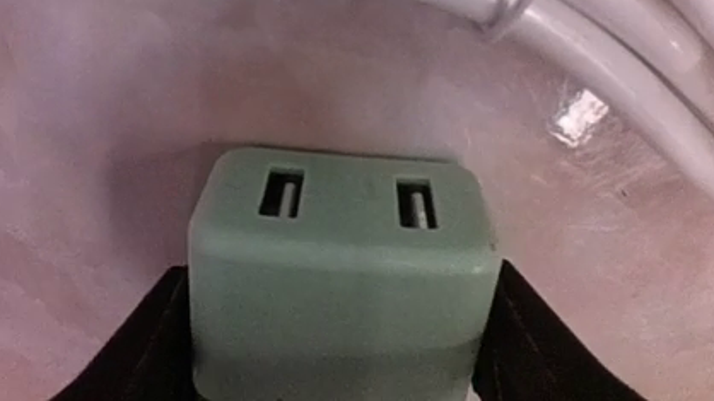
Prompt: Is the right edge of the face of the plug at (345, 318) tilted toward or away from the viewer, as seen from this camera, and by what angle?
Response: 2° away

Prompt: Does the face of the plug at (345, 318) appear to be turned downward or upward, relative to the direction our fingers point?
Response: Up

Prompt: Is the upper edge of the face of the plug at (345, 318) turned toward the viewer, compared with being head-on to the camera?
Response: Yes

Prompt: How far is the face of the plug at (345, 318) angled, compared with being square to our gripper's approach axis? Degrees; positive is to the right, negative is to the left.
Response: 1

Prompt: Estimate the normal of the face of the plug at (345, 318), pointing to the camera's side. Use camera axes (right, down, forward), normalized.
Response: x=0.05, y=0.45, z=-0.89

